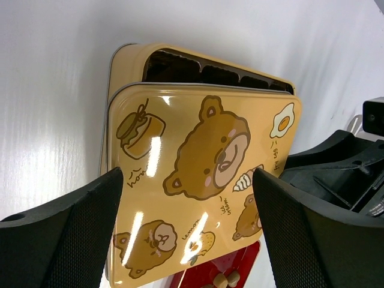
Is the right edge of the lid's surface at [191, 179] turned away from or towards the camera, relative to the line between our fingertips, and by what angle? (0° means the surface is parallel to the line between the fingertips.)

29 degrees away from the camera.

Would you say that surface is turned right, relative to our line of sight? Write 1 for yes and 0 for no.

1

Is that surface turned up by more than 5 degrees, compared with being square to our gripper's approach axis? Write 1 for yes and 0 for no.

1

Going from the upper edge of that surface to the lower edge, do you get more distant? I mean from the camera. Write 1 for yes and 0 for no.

1

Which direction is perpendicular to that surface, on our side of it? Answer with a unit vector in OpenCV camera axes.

(0.49, 0.38, -0.78)

